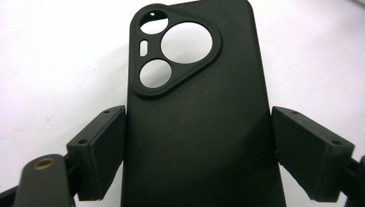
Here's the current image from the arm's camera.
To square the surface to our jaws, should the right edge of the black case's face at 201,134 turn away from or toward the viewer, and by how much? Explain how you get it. Normal (right, down, forward): (-0.03, -0.18, -0.98)
Line between the fingertips: (1.00, 0.00, 0.00)
Result: turn it 1° away from the viewer
